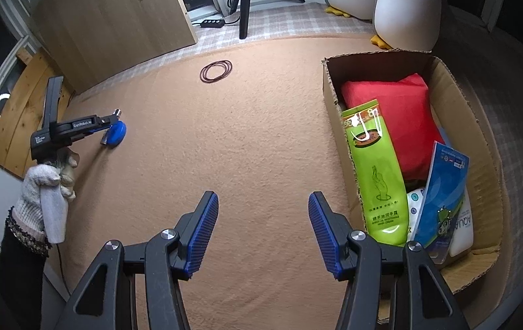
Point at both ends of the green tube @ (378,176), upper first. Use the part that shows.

(358,105) and (389,249)

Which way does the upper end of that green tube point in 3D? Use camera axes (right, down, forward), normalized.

[0.00, -0.92, 0.40]

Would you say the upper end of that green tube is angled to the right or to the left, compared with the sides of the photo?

to the left

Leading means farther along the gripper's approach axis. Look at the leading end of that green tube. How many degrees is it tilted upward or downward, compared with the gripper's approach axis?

upward by 45 degrees

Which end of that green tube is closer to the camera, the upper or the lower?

the lower end

